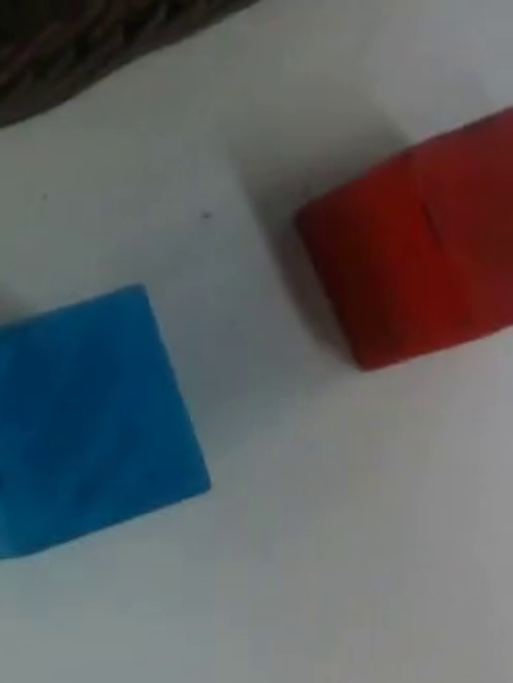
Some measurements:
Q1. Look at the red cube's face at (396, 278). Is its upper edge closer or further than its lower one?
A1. closer

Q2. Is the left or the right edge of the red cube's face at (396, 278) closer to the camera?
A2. the right edge

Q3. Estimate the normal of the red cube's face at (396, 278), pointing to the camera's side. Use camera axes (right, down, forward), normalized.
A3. x=-0.76, y=0.33, z=-0.56

